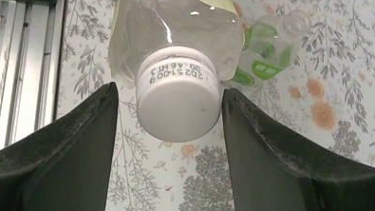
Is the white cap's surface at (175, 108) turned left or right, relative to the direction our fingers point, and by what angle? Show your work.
Normal (right, down, forward): x=0.05, y=0.67, z=-0.74
Fingers: x=-0.02, y=-0.85, z=0.52
Result: 2 degrees right
